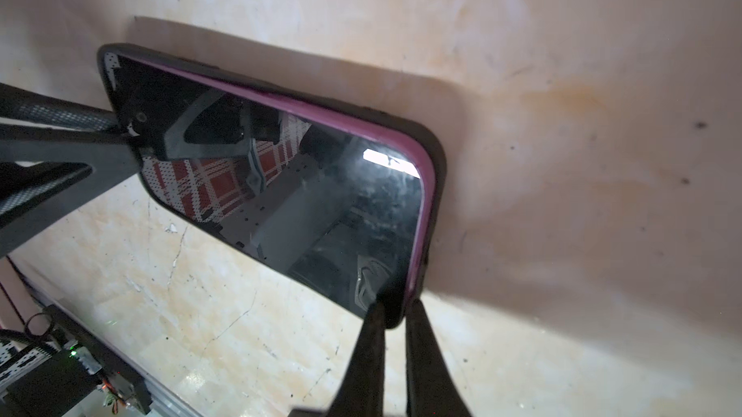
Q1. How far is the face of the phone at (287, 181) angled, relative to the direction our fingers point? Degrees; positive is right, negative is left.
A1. -24

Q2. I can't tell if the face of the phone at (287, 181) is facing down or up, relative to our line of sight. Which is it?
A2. down

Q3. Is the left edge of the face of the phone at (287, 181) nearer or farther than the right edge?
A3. farther

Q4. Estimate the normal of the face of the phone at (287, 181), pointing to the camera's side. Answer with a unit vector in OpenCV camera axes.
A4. x=-0.46, y=0.51, z=-0.73

